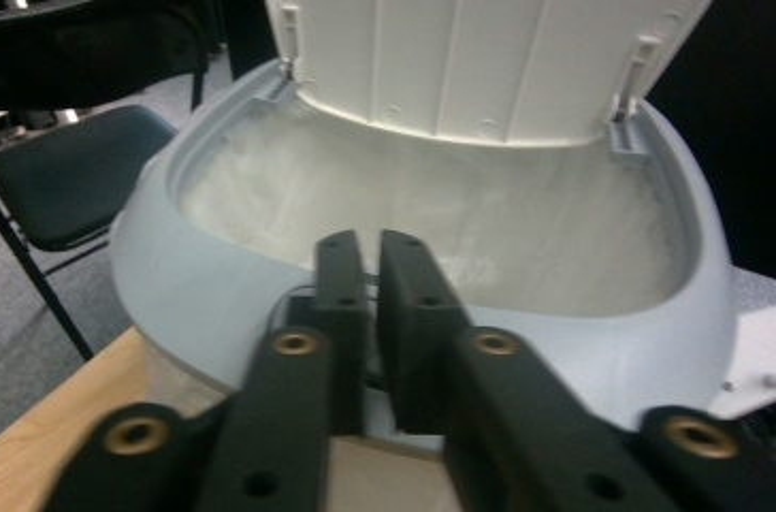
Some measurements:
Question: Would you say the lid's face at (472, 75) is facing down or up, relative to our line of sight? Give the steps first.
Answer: Normal (right, down, forward): x=-0.24, y=0.67, z=-0.70
Result: Down

